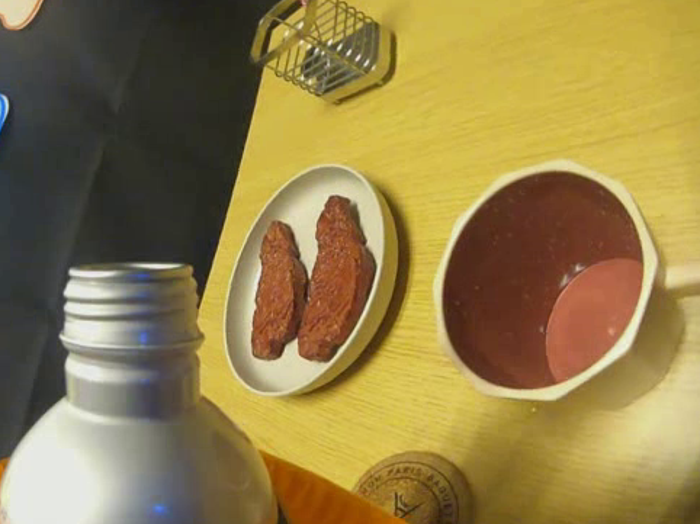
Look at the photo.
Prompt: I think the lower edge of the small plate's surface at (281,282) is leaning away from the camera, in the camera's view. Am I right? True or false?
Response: false

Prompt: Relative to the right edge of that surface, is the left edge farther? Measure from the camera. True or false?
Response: true

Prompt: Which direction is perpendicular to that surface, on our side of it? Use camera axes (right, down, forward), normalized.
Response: (-0.63, -0.44, -0.64)

